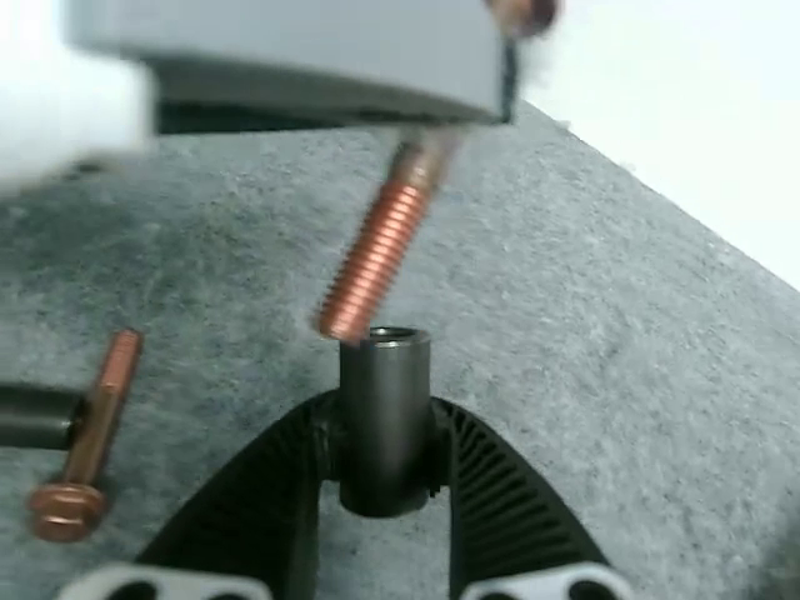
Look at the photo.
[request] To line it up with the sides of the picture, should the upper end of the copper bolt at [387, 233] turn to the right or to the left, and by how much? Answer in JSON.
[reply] {"turn": "left", "degrees": 25}
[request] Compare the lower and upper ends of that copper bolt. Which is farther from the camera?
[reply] upper
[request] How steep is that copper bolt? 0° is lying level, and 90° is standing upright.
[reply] 41°
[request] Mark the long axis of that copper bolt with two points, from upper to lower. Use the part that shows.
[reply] [440, 122] and [336, 340]
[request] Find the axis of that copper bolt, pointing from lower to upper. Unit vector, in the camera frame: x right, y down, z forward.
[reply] (0.42, -0.90, 0.10)
